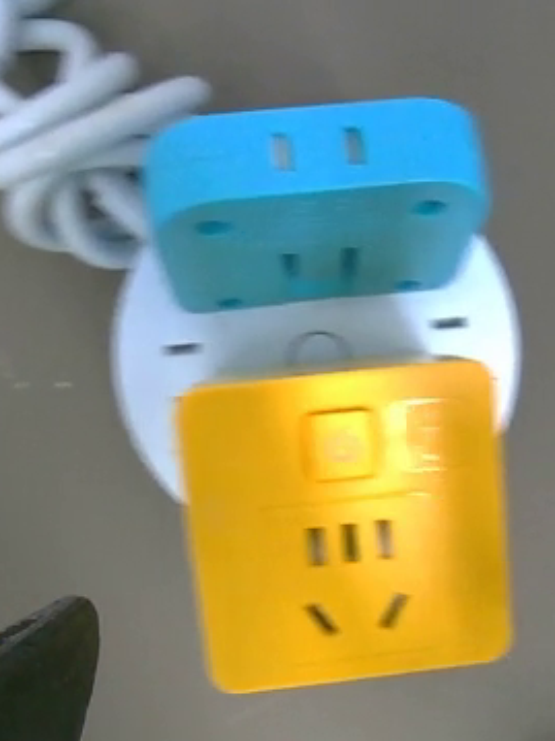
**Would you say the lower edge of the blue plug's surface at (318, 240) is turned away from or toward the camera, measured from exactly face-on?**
away

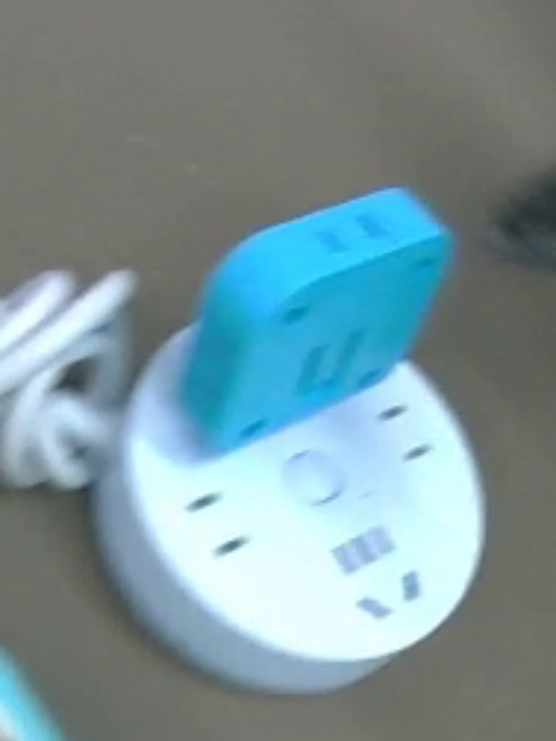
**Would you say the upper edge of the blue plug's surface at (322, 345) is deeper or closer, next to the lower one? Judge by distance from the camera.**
closer

